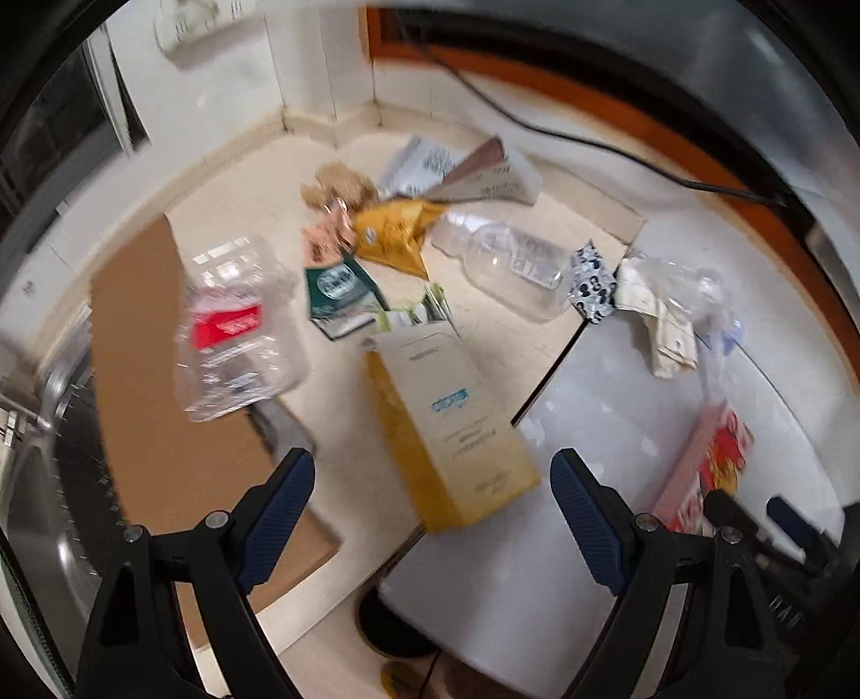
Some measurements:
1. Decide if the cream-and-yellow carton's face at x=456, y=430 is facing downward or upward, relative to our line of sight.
Upward
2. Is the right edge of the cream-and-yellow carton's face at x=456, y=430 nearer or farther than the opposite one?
Farther
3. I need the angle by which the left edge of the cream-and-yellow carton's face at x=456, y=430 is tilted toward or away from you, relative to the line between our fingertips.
8 degrees toward me
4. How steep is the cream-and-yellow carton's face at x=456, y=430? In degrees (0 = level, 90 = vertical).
10 degrees
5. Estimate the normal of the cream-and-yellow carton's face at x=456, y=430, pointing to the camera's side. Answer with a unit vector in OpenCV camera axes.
(0.16, -0.41, -0.90)
